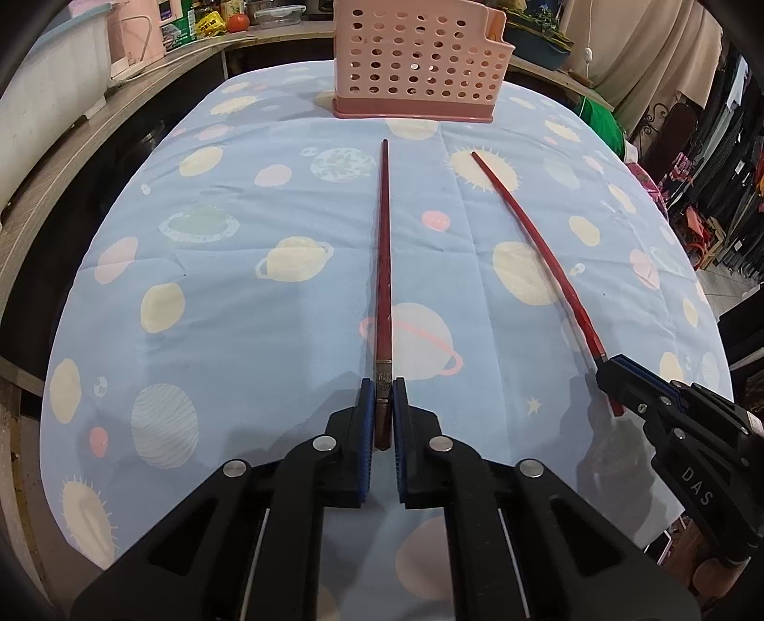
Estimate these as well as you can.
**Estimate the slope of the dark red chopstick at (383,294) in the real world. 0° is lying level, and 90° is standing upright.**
2°.

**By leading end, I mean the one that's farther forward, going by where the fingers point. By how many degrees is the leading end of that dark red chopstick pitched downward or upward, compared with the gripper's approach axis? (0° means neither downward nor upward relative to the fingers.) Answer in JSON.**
{"direction": "up", "degrees": 45}

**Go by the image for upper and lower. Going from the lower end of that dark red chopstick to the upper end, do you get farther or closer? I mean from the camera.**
Farther.

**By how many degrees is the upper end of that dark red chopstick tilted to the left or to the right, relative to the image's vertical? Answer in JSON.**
{"direction": "right", "degrees": 1}

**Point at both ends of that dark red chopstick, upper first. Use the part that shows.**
(385,139) and (382,450)

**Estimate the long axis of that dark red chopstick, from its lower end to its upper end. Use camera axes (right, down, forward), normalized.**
x=0.01, y=-0.87, z=0.49

